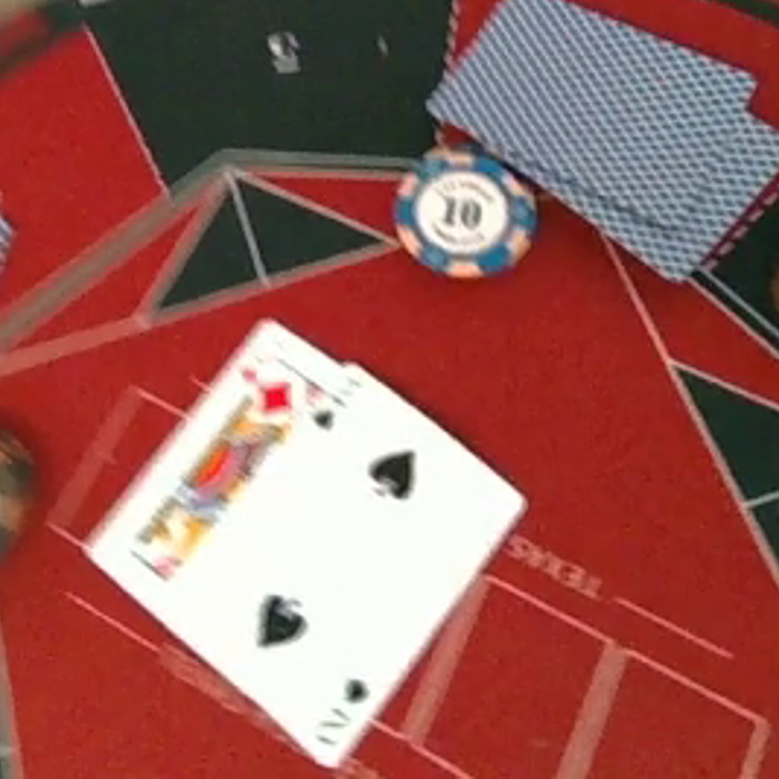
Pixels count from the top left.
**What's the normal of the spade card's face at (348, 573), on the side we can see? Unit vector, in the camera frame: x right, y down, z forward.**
[-0.04, -0.28, -0.96]

